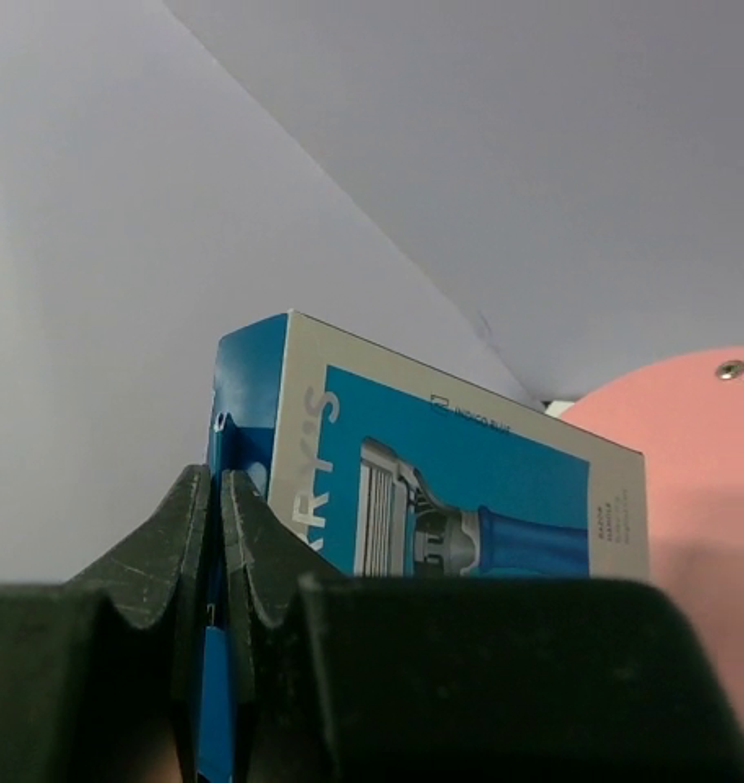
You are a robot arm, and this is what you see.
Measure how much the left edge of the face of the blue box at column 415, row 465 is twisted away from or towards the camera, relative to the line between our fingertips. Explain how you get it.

Normal (right, down, forward): [0.76, -0.09, -0.65]
Line between the fingertips: [0.97, 0.00, 0.24]
Result: 35 degrees towards

